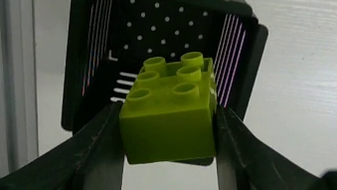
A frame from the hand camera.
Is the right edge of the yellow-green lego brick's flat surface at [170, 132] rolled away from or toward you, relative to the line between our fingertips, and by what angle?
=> Toward by 5 degrees.
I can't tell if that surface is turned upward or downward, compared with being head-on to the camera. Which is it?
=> Down.
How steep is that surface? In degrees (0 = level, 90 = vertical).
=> 7 degrees.
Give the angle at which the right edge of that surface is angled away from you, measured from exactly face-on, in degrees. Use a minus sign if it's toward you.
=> -8
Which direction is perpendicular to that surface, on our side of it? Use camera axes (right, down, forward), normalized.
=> [-0.12, 0.37, -0.92]
